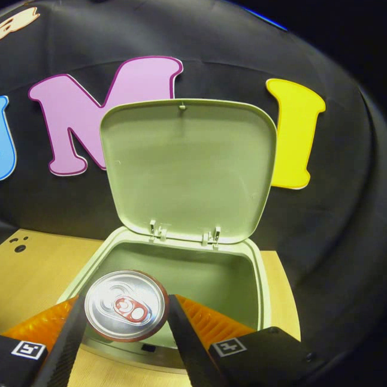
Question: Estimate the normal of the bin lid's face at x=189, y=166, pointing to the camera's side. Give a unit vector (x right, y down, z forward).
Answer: [-0.08, 0.44, -0.89]

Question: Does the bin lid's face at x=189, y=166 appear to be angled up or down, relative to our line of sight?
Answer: down

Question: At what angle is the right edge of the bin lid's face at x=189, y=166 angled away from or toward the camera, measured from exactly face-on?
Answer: toward by 6°

